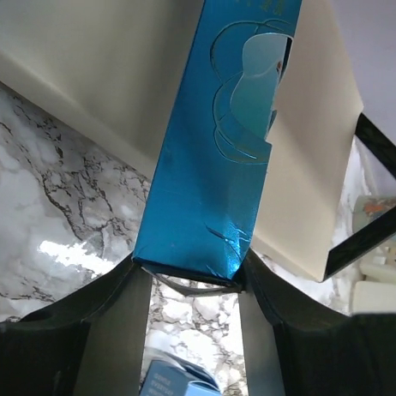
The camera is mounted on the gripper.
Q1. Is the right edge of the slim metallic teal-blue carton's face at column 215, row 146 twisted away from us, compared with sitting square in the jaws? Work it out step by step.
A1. Normal (right, down, forward): x=0.10, y=-0.24, z=-0.97
Line between the fingertips: x=1.00, y=0.00, z=-0.04
Result: yep

